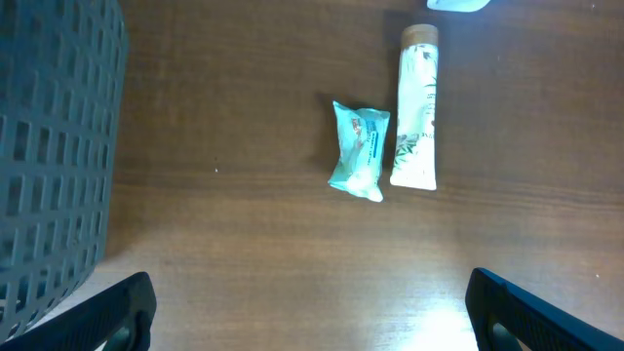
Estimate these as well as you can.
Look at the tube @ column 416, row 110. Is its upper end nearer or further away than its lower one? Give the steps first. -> Ends: upper column 420, row 24; lower column 412, row 188
Axis, lower to upper (right, down, forward): x=0.08, y=-0.99, z=0.10
Result: Further away
